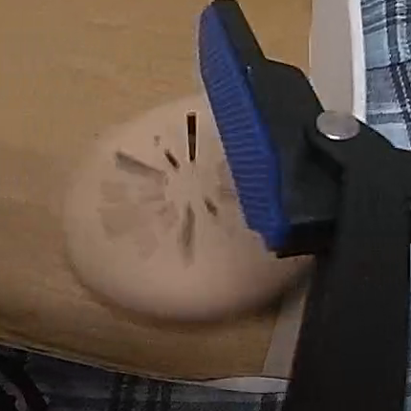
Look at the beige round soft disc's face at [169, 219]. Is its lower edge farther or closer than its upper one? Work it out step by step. Normal (right, down, forward): [0.06, -0.30, -0.95]
Result: closer
